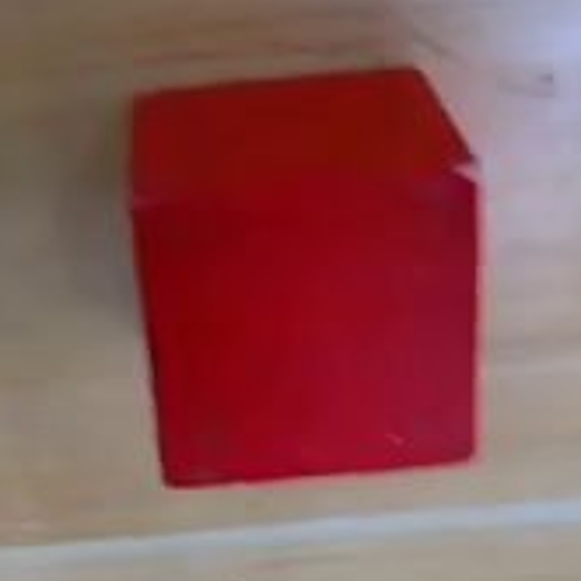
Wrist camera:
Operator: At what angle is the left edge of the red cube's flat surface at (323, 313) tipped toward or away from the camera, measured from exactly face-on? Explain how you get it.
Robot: Normal (right, down, forward): [0.09, 0.45, -0.89]
Result: 7 deg toward
